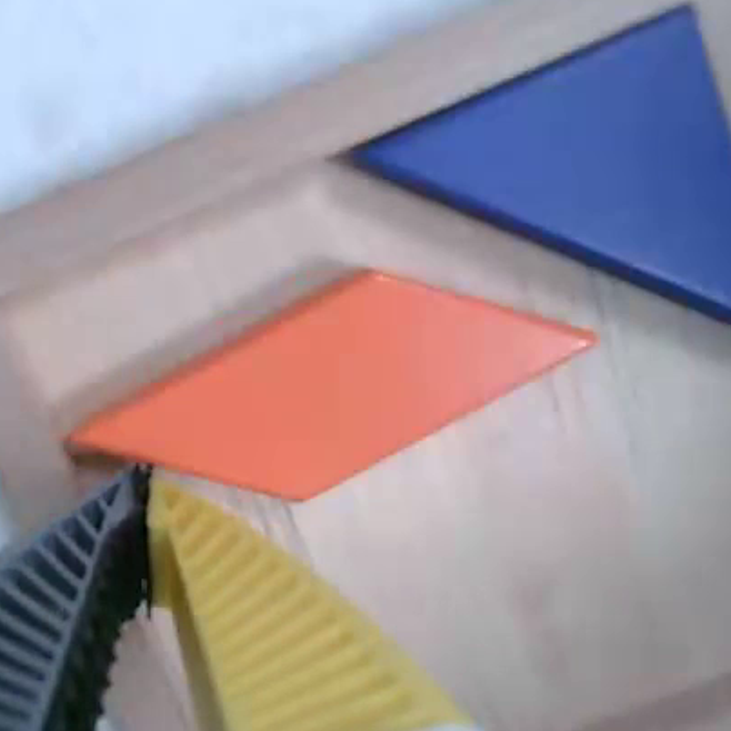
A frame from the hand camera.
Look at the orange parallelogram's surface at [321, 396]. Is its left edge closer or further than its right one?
closer
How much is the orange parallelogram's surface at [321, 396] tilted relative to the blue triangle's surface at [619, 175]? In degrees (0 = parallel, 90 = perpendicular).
1°
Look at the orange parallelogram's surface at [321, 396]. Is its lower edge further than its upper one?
yep
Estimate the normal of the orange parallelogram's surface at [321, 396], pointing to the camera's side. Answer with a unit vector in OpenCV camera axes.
(0.23, 0.14, -0.96)
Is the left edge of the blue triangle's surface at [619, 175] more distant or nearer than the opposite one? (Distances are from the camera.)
nearer
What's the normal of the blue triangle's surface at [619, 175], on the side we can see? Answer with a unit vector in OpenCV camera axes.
(0.24, 0.16, -0.96)
